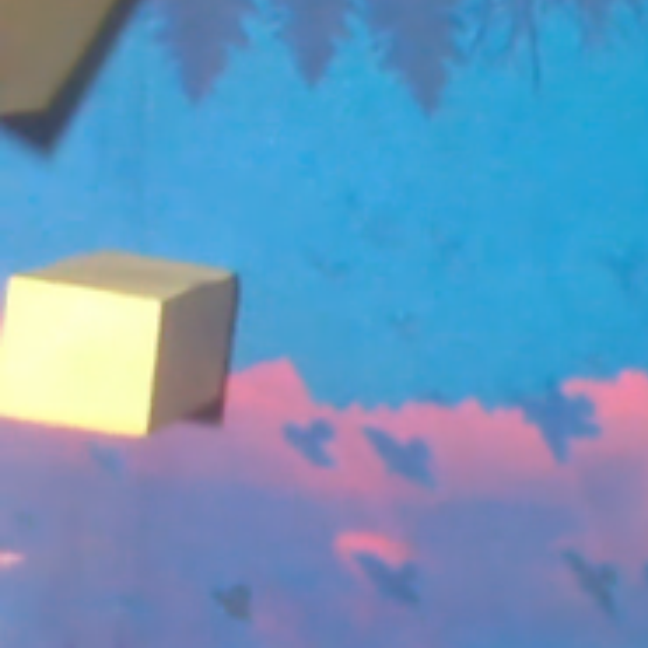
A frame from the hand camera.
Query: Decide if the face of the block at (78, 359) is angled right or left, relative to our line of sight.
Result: left
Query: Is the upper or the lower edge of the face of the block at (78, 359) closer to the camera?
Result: upper
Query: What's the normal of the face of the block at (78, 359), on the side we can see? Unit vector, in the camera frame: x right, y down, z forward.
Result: (-0.37, 0.16, -0.91)
